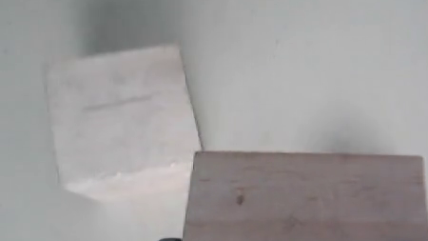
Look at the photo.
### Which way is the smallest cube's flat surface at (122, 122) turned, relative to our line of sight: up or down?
up

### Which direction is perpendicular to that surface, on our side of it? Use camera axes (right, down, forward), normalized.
(-0.05, -0.33, -0.94)

